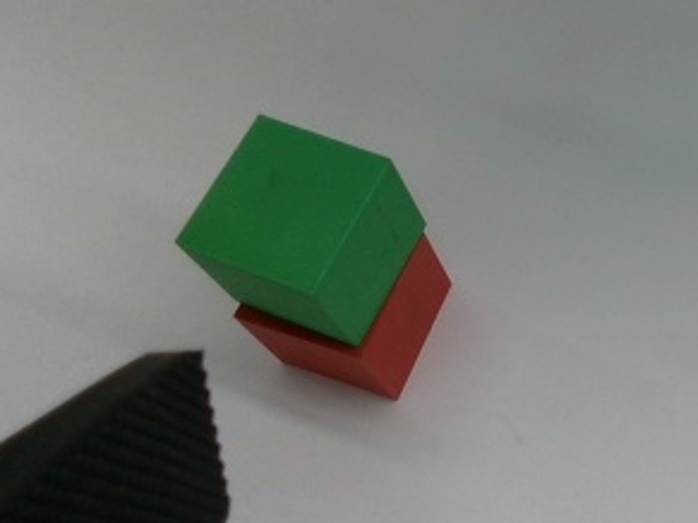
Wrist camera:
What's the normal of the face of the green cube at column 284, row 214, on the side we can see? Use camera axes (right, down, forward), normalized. (-0.25, -0.35, -0.90)
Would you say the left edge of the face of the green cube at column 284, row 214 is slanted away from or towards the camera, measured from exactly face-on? Away
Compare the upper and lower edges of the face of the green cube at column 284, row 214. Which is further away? The upper edge
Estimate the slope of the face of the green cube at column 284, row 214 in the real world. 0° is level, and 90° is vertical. 3°
